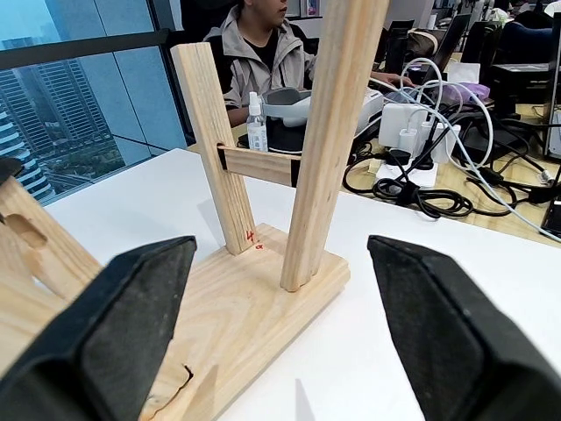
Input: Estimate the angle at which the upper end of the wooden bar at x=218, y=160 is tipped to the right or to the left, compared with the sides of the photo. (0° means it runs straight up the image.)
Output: to the left by 16°
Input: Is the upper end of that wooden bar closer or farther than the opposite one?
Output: closer
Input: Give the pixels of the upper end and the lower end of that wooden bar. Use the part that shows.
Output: x=185, y=44 and x=245, y=252
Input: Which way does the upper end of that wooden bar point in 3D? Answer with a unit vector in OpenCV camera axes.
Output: [-0.16, -0.87, -0.46]
